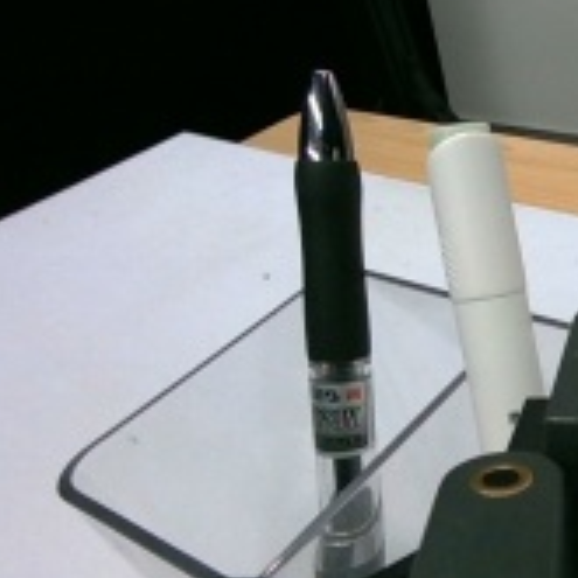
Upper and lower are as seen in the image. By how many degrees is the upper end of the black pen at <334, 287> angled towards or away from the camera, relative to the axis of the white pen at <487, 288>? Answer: 11° towards
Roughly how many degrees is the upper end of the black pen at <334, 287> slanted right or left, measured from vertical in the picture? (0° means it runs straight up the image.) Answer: 3° left
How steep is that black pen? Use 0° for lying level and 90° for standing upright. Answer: 64°
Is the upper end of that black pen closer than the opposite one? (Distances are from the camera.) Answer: Yes
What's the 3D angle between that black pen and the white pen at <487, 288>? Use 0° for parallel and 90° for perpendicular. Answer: 13°
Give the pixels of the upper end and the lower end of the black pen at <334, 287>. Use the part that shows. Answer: <321, 71> and <347, 499>
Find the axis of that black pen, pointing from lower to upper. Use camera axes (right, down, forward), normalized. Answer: [-0.06, -0.98, -0.19]
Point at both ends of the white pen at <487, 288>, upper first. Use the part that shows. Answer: <460, 126> and <513, 447>
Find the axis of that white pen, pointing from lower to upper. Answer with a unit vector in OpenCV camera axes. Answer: [-0.16, -0.99, 0.01]
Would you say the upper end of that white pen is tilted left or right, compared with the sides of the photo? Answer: Left
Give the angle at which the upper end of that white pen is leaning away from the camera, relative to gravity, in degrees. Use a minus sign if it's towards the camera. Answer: 31
